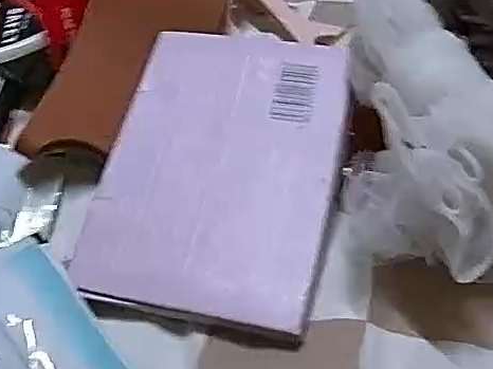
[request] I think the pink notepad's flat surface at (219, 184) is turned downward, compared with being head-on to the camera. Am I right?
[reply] no
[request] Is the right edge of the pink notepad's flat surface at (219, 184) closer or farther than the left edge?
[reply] closer
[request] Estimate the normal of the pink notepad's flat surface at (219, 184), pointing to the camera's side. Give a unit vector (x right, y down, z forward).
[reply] [-0.10, -0.53, -0.84]
